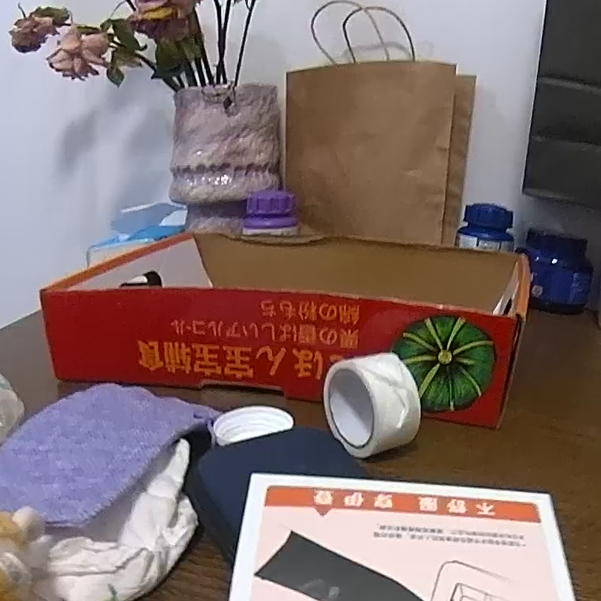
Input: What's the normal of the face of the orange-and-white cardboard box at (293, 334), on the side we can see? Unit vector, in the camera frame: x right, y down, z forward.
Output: [-0.34, 0.28, -0.90]
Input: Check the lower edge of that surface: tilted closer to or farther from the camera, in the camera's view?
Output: farther
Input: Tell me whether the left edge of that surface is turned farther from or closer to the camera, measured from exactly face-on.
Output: farther
